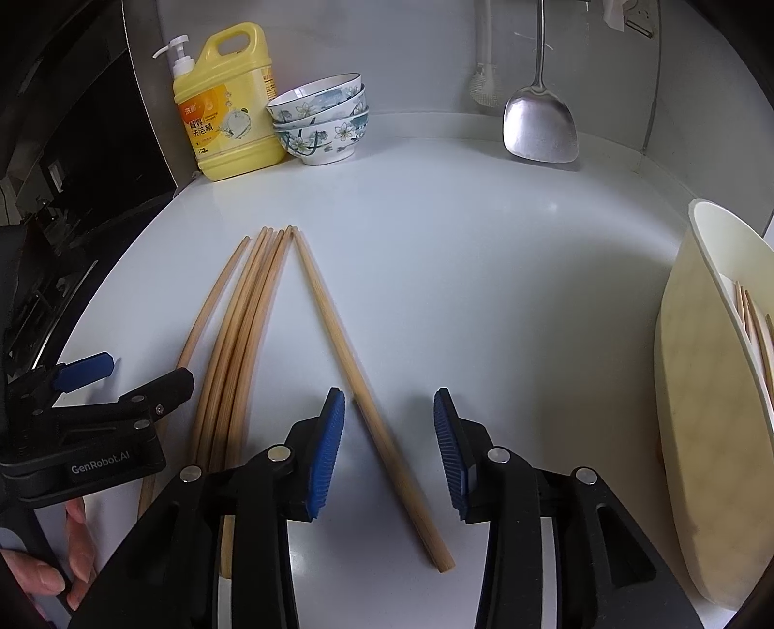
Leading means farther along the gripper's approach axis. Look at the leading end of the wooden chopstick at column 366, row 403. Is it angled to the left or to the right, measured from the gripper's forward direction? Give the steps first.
Ends: upper column 295, row 227; lower column 448, row 570
Axis, lower to upper (right, down, forward): [-0.40, -0.69, 0.60]
Fingers: [0.00, -0.21, 0.98]
Result: left
